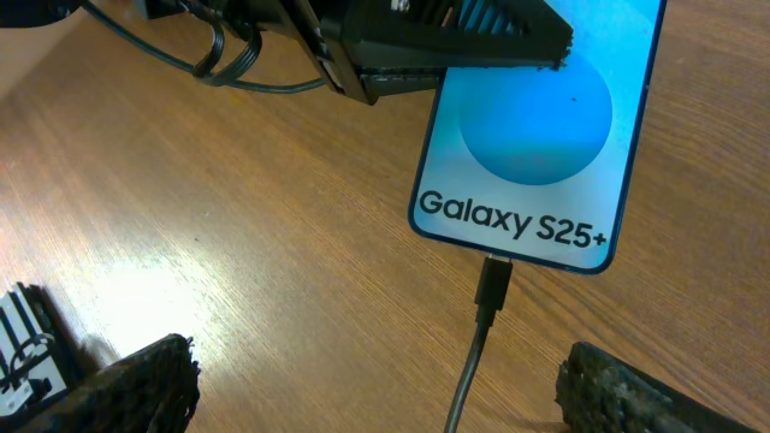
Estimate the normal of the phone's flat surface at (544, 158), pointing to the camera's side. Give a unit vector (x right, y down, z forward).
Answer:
x=-0.14, y=-0.10, z=-0.99
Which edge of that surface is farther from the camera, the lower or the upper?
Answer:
The upper edge.
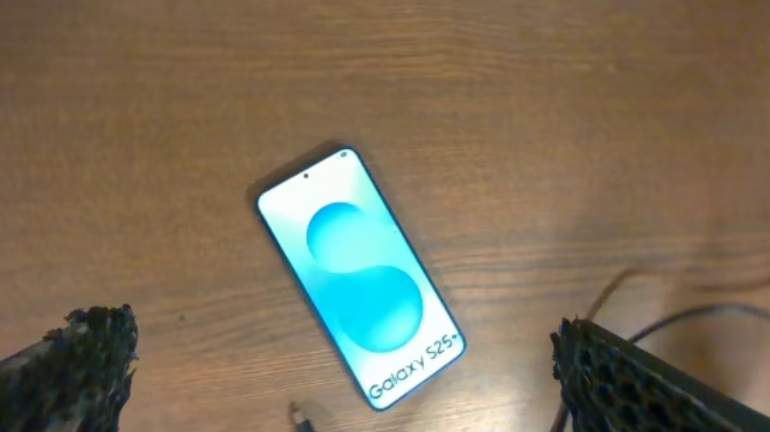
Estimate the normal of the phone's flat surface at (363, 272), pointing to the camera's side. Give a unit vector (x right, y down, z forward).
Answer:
x=0.25, y=-0.05, z=-0.97
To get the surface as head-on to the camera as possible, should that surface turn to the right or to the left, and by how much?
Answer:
Turn it 12 degrees to the left.
